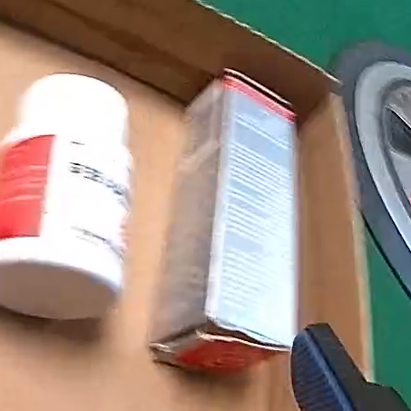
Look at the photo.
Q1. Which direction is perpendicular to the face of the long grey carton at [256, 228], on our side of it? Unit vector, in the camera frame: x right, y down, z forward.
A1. [0.51, -0.47, -0.72]

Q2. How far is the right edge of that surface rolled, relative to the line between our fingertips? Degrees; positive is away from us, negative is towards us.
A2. 24

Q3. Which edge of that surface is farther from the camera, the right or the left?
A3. right

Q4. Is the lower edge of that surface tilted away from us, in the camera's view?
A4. no

